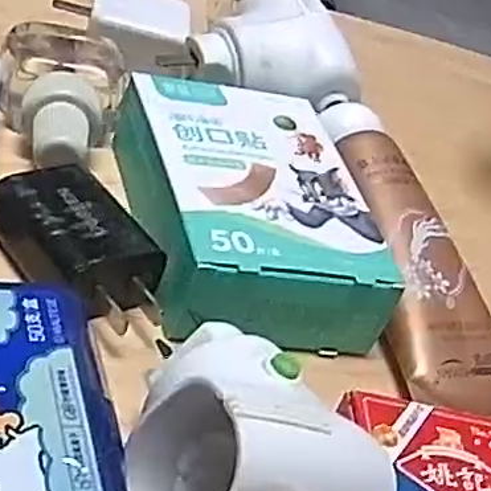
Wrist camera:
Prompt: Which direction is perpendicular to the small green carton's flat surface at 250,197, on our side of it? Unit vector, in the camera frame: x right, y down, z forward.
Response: (0.33, -0.74, -0.58)

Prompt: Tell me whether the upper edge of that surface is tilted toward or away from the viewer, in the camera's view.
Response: away from the viewer

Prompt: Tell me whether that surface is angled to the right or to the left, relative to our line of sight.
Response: to the right

